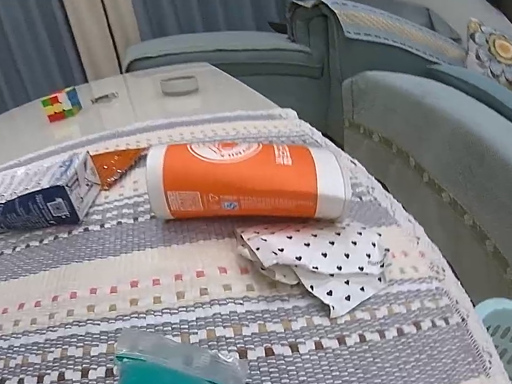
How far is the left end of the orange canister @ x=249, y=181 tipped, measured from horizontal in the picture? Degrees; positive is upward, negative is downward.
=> 0
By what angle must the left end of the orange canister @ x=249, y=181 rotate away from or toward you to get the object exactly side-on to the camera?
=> turn it 7 degrees toward me
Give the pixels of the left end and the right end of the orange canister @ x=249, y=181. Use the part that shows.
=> x=147, y=186 and x=350, y=187
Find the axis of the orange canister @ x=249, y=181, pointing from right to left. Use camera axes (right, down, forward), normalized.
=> [-1.00, 0.02, 0.09]
